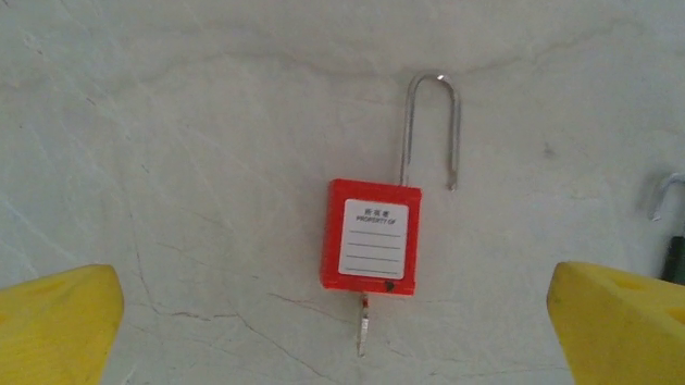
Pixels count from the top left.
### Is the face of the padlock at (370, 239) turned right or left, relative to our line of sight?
right

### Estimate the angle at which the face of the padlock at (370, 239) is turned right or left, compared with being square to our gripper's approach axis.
right by 9 degrees

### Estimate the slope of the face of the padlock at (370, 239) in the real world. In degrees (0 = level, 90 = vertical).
1 degree

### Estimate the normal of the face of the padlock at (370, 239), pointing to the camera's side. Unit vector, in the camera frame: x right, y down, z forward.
x=0.15, y=-0.01, z=-0.99

